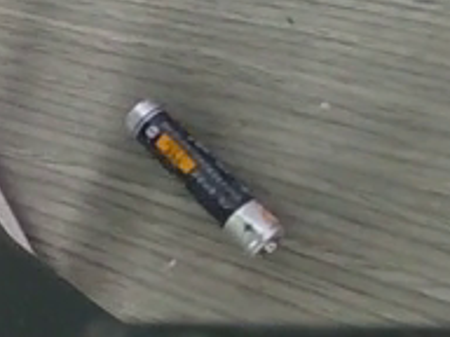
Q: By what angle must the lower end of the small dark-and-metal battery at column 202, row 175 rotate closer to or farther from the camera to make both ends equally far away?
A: turn it 17 degrees farther from the camera
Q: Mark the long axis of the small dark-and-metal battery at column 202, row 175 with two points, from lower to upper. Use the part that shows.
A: column 275, row 249 and column 134, row 106
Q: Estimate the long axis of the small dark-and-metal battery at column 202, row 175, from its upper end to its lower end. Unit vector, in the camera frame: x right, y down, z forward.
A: [0.67, 0.69, -0.29]
